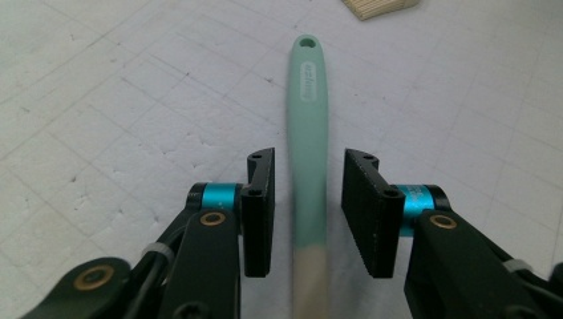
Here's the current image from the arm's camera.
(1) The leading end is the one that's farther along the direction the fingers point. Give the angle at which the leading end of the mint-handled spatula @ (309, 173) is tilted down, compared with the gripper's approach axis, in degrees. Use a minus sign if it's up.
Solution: -47
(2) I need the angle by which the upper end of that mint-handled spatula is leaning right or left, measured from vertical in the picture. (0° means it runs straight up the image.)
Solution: 1 degree left.
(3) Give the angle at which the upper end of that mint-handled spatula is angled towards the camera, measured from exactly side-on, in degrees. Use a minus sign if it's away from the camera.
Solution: -28
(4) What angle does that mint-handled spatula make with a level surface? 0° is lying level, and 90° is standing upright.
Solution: 3 degrees.
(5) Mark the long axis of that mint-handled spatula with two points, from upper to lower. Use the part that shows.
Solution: (307, 34) and (311, 318)
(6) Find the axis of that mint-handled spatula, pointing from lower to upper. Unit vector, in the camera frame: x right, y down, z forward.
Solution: x=0.03, y=-0.90, z=0.43
